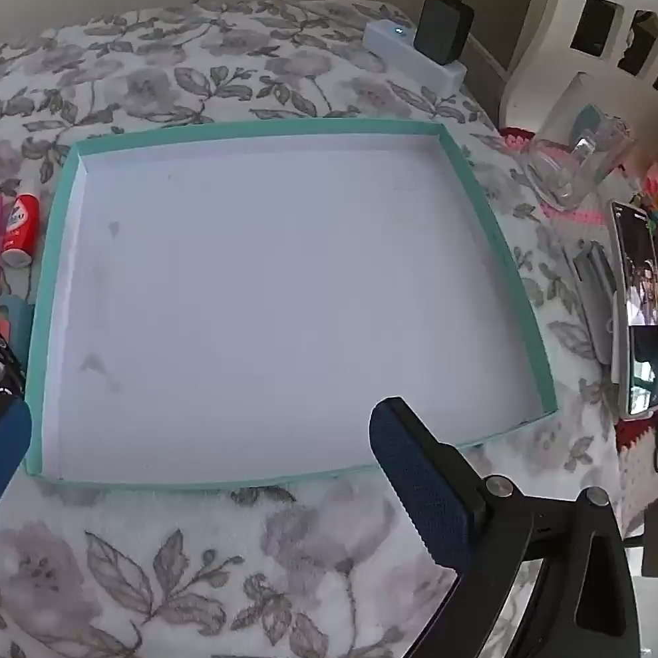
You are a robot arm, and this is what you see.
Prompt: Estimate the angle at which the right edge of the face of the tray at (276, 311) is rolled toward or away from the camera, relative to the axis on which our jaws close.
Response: 6° toward the camera.

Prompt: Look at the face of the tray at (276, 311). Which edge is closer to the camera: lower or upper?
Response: The lower edge.

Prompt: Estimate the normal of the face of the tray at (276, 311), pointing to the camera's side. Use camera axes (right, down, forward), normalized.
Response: [0.20, -0.37, -0.91]

